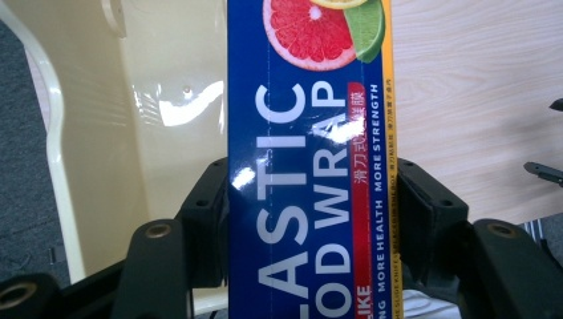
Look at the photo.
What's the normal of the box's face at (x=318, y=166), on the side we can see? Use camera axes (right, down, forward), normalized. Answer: x=0.05, y=-0.07, z=-1.00
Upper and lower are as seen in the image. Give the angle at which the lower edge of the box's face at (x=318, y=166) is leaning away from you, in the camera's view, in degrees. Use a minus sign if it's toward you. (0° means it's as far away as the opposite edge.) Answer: -3
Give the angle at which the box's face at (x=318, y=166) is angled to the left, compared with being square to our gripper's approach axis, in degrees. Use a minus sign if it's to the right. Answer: -3
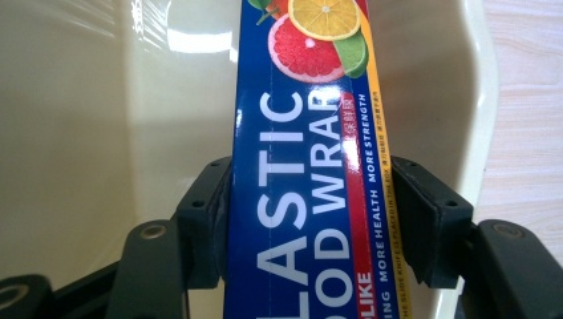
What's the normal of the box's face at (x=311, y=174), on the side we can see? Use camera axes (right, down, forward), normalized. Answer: x=0.06, y=-0.26, z=-0.96
